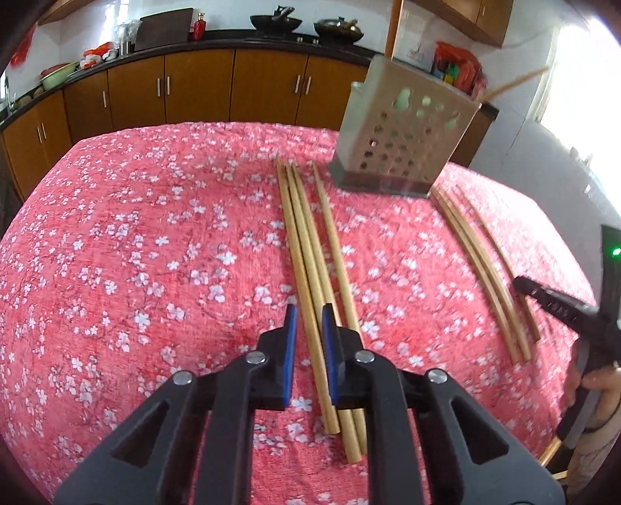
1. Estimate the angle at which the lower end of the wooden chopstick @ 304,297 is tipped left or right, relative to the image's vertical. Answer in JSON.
{"direction": "right", "degrees": 11}
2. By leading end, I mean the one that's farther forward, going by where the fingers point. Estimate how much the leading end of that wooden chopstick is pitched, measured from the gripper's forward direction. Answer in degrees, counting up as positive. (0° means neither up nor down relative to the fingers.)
36
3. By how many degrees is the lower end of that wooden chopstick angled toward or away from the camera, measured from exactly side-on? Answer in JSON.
{"direction": "toward", "degrees": 41}
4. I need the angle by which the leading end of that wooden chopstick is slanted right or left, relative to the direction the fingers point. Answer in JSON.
{"direction": "left", "degrees": 13}
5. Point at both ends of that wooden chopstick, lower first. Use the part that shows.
332,434 and 279,158
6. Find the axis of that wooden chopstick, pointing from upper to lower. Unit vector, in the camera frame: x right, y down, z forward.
x=0.18, y=0.77, z=-0.61
